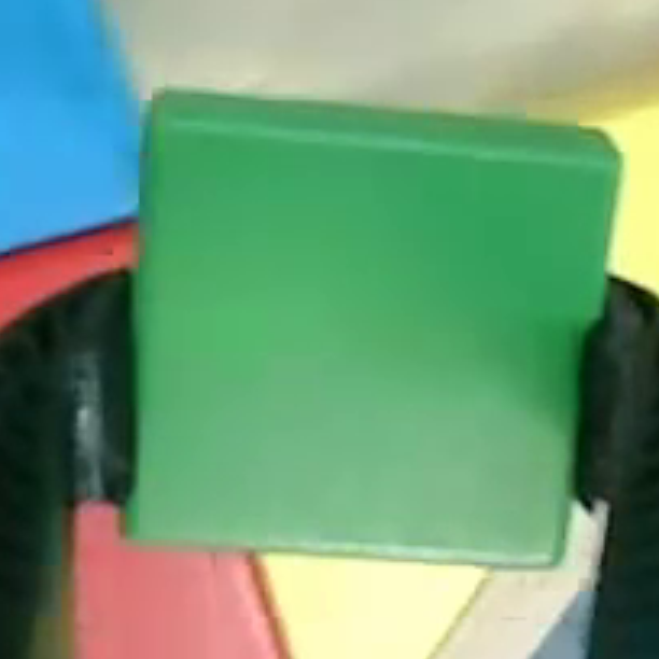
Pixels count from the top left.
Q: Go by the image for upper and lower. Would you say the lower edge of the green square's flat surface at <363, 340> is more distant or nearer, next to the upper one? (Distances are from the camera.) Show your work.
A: Normal (right, down, forward): (-0.01, 0.38, -0.93)
Result: More distant
